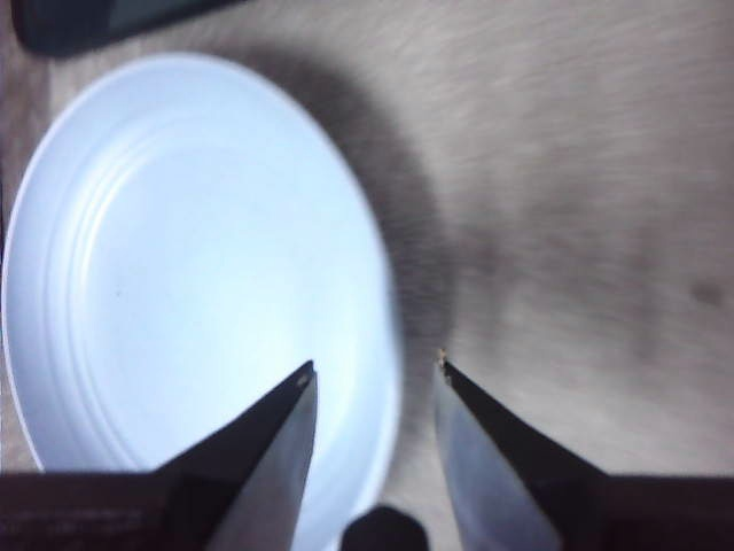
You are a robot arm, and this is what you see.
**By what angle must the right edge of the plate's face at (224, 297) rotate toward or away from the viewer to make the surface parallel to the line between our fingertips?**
turn it away from the viewer by 26°

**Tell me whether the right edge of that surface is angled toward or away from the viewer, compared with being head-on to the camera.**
toward the viewer

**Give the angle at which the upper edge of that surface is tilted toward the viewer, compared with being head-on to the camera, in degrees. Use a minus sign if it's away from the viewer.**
6

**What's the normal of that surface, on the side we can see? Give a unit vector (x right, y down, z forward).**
(-0.44, 0.05, -0.90)

